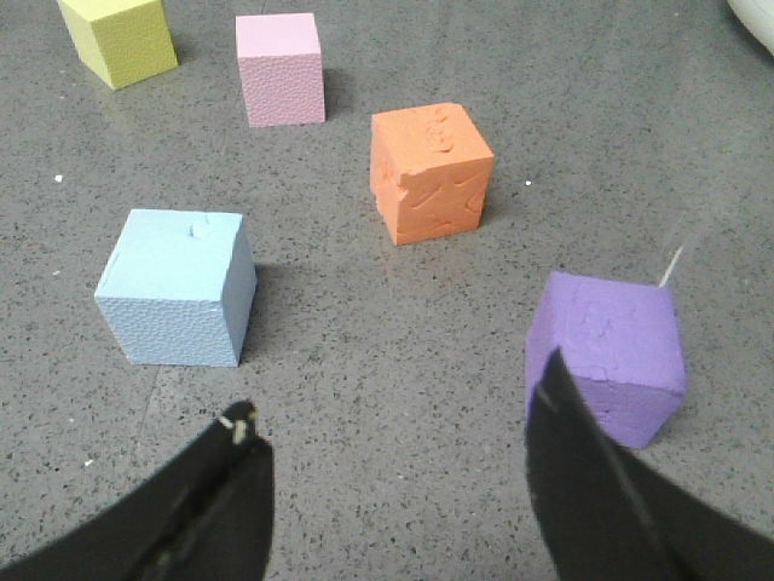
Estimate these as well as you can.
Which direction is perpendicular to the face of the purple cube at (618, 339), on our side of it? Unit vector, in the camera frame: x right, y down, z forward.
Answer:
x=0.03, y=-0.62, z=-0.78
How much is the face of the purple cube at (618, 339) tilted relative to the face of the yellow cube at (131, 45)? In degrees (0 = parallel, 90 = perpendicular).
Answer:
89 degrees
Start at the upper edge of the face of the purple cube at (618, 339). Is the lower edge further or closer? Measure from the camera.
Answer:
closer
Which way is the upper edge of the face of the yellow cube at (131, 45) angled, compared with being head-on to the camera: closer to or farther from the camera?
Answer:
closer
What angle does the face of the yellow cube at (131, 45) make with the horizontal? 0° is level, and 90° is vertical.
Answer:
90 degrees
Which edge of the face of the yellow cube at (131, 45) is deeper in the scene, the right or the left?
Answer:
right
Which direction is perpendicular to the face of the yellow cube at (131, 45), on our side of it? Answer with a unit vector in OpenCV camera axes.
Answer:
x=0.67, y=0.58, z=-0.46
